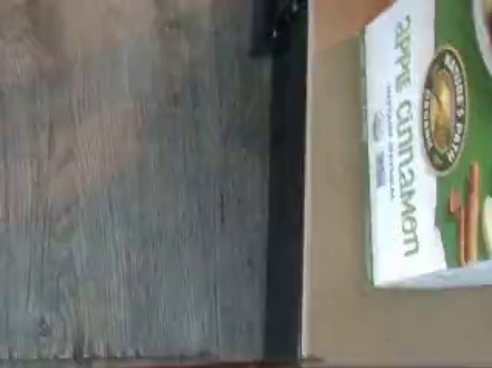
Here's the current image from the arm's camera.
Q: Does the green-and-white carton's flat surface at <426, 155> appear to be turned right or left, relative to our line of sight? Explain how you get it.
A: Normal (right, down, forward): [-0.96, 0.02, -0.28]
Result: Left.
